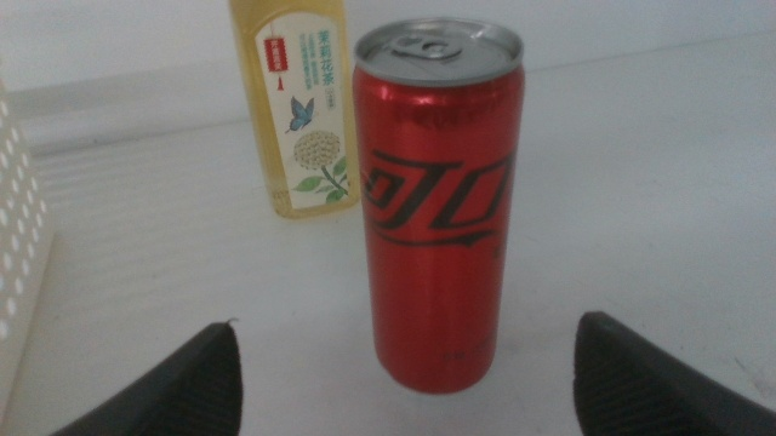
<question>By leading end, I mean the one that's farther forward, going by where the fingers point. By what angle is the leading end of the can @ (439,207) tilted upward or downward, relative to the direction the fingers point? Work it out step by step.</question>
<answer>Ends: lower (426,393); upper (453,18)
Axis, upper to lower (right, down, forward): x=0.00, y=0.80, z=0.59
Fingers: x=0.00, y=-0.36, z=0.93
Result: down by 74 deg</answer>
